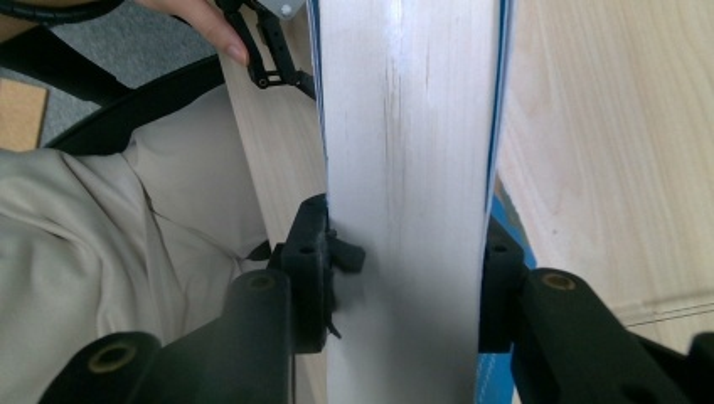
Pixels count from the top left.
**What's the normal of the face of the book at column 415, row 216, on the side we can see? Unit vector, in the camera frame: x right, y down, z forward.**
x=-0.21, y=0.18, z=-0.96

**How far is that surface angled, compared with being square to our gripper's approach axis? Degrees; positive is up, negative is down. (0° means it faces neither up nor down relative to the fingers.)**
7

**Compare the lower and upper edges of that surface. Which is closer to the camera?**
upper

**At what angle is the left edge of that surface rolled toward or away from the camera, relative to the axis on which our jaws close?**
13° away

